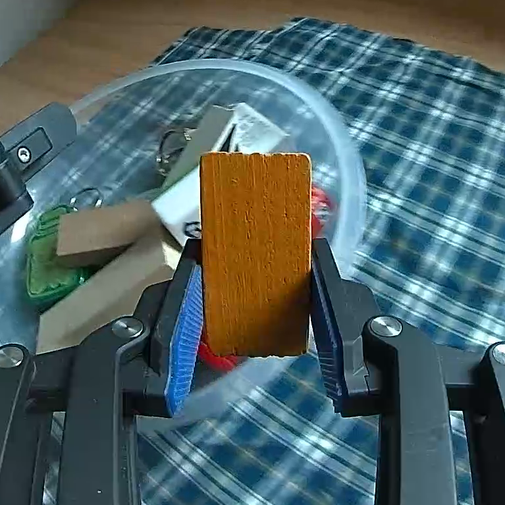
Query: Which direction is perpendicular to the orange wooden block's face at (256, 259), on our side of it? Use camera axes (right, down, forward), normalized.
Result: [-0.02, 0.24, -0.97]
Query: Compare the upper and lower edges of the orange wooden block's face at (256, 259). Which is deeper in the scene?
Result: lower
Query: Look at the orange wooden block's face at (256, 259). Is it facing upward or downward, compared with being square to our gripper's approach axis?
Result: up
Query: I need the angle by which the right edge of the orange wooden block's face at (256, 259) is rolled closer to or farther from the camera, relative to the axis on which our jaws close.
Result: 0°
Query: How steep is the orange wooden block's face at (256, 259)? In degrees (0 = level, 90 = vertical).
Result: 43°
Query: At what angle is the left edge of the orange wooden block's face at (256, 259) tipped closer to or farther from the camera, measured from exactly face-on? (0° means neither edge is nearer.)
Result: farther by 1°
